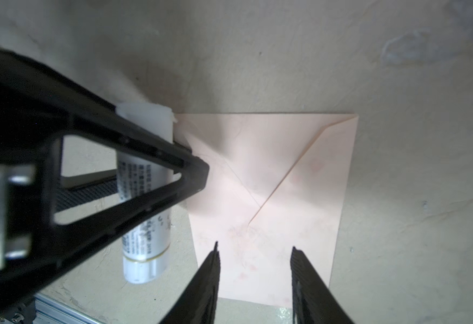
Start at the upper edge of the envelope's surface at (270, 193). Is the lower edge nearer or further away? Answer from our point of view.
further away

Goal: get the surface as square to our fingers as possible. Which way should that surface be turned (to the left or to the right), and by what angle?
turn it 9° to the right

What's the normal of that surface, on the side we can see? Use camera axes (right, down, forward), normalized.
(-0.25, 0.39, -0.89)

